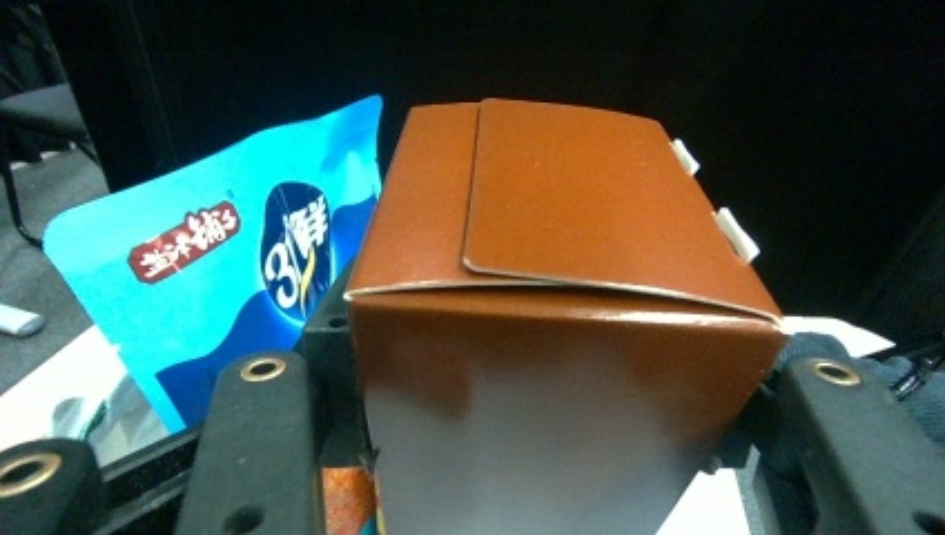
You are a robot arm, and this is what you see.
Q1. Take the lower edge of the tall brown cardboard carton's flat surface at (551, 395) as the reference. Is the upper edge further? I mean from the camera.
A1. No

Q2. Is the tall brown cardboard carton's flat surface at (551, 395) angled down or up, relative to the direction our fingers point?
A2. Down

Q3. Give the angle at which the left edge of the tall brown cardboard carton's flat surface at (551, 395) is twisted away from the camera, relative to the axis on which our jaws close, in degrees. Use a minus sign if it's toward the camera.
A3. 1

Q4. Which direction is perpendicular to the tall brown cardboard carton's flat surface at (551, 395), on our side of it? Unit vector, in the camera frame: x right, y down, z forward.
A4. x=-0.02, y=0.60, z=-0.80

